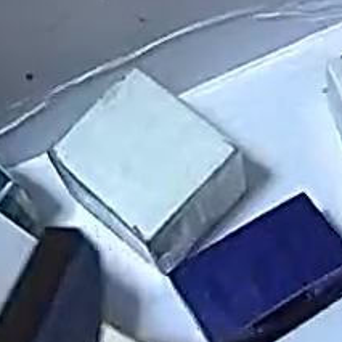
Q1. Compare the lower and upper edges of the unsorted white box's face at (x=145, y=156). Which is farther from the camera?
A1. upper

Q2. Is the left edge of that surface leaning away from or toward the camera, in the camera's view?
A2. away

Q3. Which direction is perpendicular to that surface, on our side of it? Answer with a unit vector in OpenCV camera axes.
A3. [-0.13, -0.37, -0.92]

